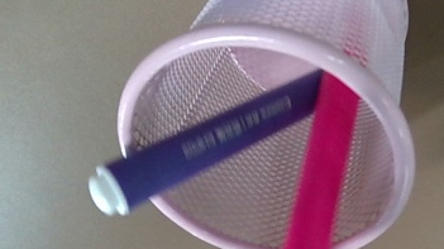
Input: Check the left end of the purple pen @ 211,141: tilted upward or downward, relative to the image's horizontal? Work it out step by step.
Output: Ends: left 92,200; right 327,84
Result: Downward
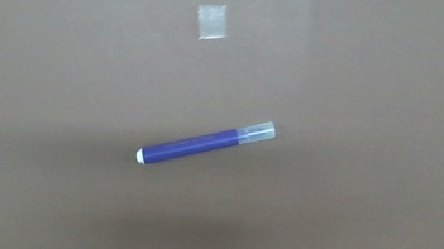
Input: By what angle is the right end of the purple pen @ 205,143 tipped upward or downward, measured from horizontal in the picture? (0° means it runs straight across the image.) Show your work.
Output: Ends: right 275,128; left 136,157
Result: Upward by 12°
